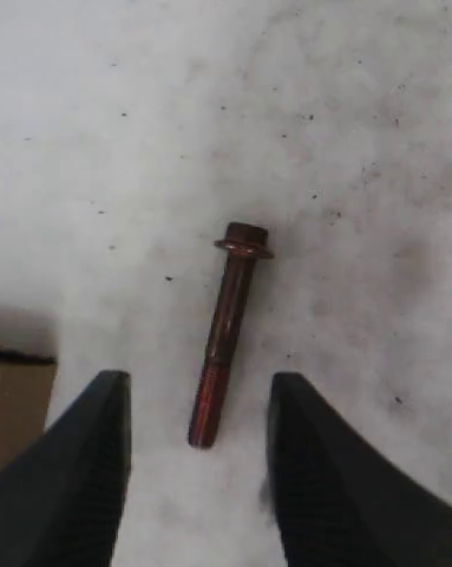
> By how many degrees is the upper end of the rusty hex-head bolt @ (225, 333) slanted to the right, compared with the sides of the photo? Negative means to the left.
13
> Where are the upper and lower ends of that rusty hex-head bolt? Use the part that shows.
(250, 225) and (198, 447)
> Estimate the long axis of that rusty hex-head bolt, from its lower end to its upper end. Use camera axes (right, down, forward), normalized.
(0.23, -0.97, 0.02)
